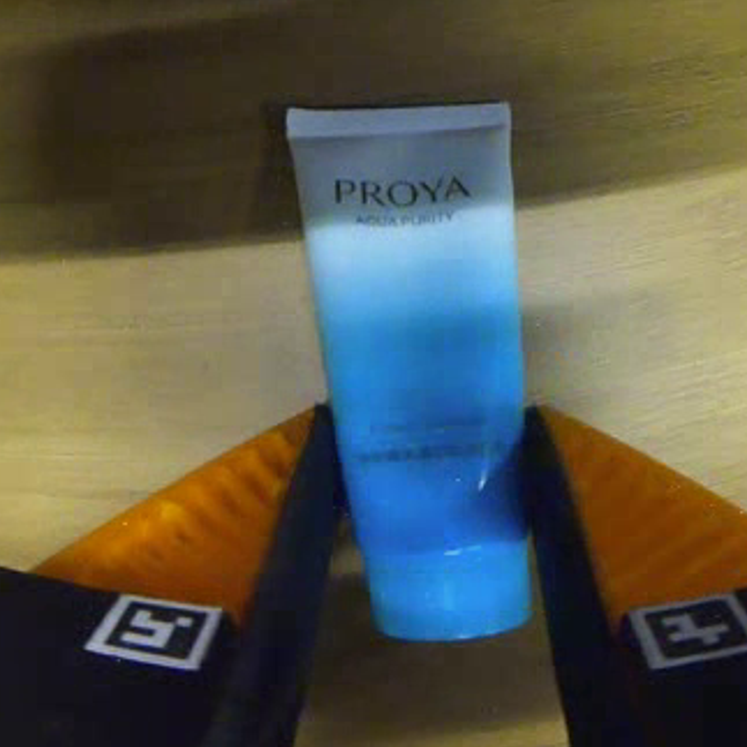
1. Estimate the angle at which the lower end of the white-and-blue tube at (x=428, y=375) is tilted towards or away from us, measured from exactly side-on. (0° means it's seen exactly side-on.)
Away from us by 11 degrees
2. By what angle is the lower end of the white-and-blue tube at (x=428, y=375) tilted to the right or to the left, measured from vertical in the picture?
To the right by 5 degrees
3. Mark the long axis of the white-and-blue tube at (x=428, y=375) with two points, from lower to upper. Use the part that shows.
(x=451, y=642) and (x=407, y=102)
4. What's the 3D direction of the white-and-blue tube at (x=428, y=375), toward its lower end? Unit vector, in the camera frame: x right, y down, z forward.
[0.06, 0.99, 0.16]
